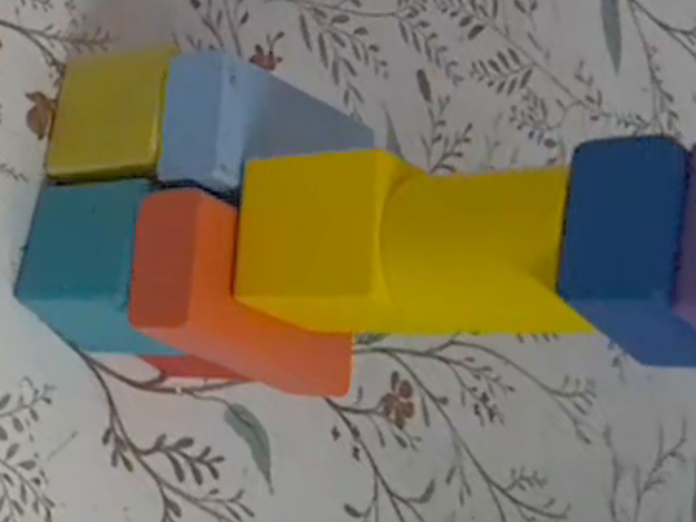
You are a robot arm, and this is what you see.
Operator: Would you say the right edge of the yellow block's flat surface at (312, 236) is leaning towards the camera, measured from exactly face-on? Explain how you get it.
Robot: Normal (right, down, forward): x=-0.44, y=-0.24, z=-0.87
Result: yes
